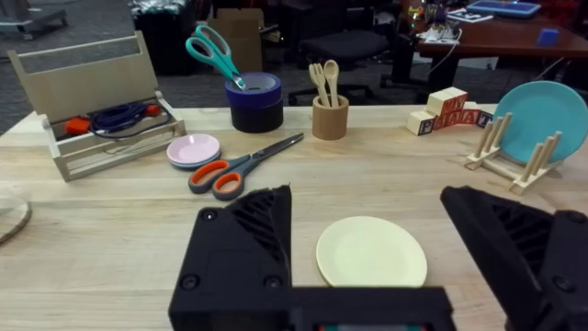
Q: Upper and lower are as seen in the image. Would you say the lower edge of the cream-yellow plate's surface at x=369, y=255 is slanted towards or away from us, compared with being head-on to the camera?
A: Towards us
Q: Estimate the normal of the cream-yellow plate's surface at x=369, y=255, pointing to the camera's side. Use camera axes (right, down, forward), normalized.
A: x=-0.04, y=-0.81, z=-0.59
